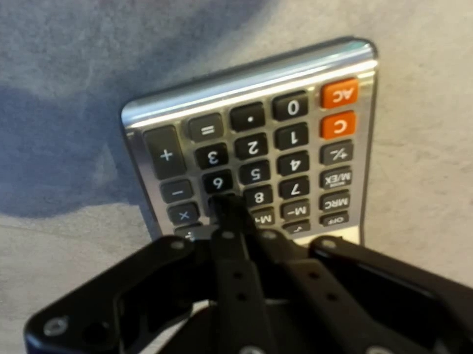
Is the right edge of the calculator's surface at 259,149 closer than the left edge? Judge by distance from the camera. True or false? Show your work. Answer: Normal (right, down, forward): [0.23, 0.57, -0.79]
Result: False
